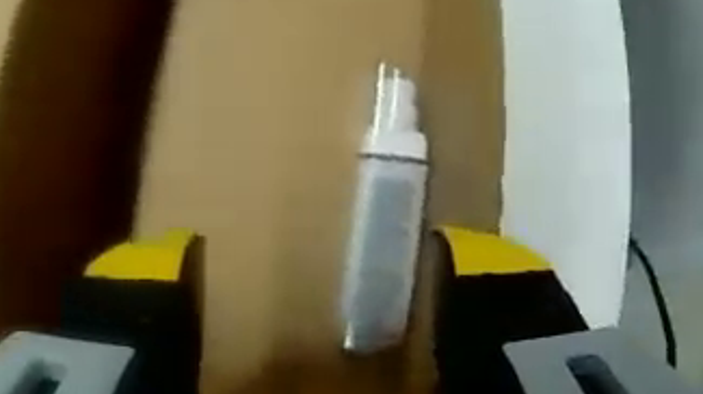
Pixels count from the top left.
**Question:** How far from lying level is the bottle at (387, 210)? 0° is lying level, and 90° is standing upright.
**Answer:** 2°

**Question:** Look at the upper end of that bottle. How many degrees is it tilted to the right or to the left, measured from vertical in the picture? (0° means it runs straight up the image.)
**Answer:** to the right by 7°

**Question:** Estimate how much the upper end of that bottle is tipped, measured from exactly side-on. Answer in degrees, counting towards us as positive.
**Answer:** -2

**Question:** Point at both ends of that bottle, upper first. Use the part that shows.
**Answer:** (402, 65) and (366, 353)

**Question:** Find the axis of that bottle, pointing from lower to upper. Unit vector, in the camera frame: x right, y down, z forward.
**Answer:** (0.13, -0.99, 0.06)

